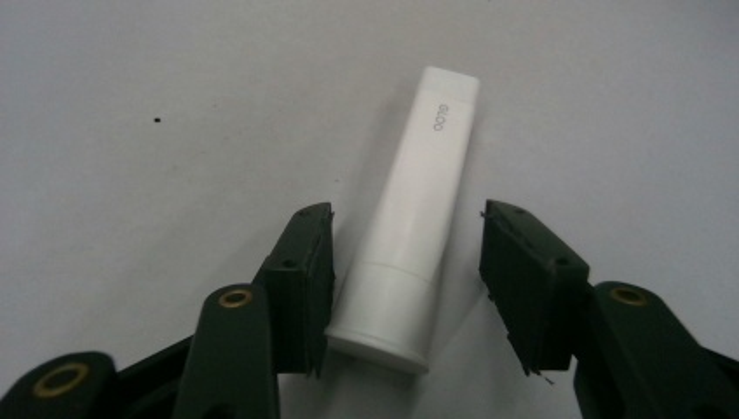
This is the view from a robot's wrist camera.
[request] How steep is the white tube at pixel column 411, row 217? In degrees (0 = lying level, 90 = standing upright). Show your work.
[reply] Ends: upper column 456, row 73; lower column 366, row 359
Axis, lower to upper (right, down, forward): x=0.31, y=-0.83, z=0.46
Up: x=0.04, y=-0.43, z=-0.90
Result: 3 deg.
